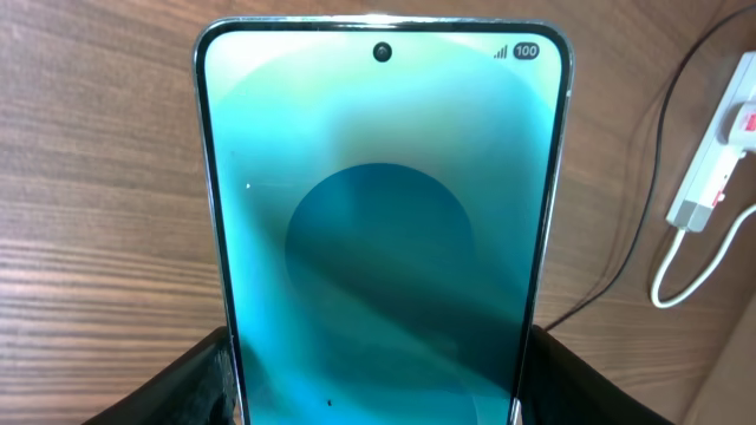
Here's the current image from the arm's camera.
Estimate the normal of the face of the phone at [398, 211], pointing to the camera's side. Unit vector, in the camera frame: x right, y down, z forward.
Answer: (0.02, 0.31, -0.95)
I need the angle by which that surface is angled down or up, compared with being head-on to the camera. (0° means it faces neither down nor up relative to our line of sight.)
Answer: 18° down
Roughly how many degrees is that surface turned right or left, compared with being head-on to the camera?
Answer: 4° right
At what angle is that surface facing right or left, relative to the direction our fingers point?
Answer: 1° right
